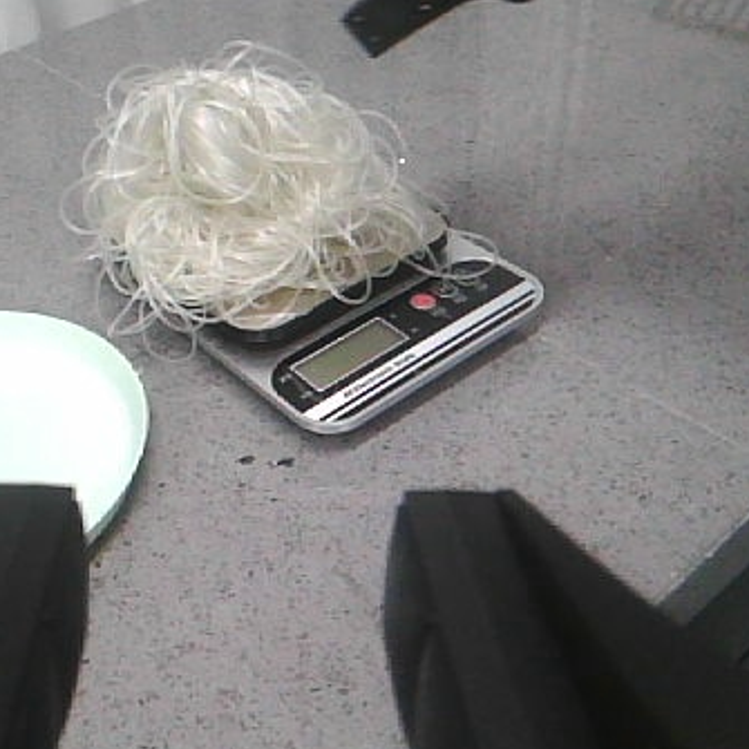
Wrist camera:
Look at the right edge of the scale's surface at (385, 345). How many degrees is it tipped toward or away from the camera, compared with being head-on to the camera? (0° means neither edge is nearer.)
3 deg away
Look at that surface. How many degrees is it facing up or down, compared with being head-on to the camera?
49 deg up
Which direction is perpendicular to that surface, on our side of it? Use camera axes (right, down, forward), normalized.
x=0.03, y=-0.73, z=-0.68
